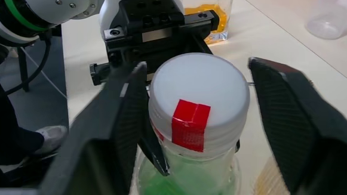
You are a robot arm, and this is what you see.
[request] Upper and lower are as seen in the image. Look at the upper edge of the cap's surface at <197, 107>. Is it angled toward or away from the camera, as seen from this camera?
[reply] Away.
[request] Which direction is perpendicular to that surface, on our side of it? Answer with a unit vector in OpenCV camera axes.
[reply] (-0.02, -0.65, -0.76)
